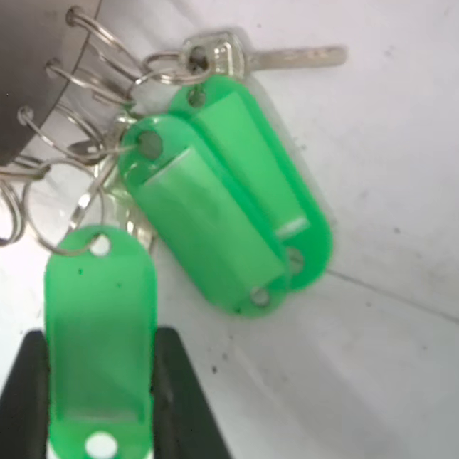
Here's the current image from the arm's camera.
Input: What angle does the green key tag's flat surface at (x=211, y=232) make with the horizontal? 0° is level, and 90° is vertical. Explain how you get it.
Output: Normal (right, down, forward): (-0.02, 0.41, -0.91)
Up: (-0.05, 0.22, -0.97)
Result: 12 degrees
